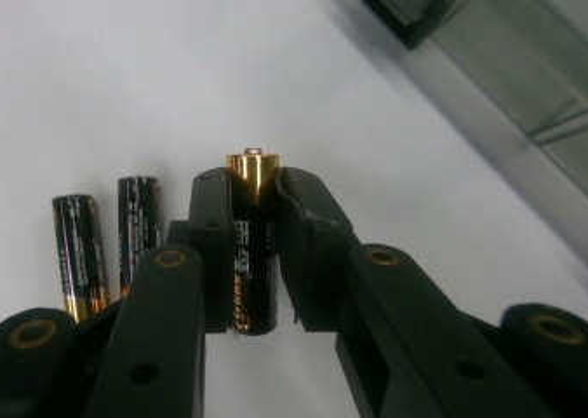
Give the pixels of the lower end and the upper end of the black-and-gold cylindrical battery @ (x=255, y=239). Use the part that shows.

(x=256, y=333) and (x=255, y=148)

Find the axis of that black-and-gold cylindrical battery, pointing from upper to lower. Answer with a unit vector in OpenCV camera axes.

[0.00, 1.00, 0.03]

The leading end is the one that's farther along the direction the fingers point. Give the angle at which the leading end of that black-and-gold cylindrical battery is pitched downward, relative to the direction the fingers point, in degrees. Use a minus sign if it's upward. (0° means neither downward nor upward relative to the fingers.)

-74

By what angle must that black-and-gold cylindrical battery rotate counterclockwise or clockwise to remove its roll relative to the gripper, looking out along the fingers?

turn it 1° clockwise

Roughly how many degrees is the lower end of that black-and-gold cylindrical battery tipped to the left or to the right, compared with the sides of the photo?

0°

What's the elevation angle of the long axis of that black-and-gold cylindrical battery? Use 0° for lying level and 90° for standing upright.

5°

